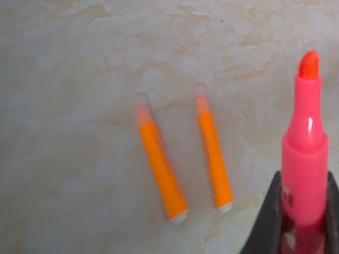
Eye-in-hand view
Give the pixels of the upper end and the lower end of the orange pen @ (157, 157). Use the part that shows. (136, 94) and (180, 223)
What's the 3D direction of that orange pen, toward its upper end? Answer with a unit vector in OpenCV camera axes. x=-0.36, y=-0.85, z=0.40
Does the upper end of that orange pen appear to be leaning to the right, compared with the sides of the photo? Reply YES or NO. NO
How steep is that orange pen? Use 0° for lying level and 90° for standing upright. 2 degrees
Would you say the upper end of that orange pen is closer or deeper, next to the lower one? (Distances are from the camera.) deeper
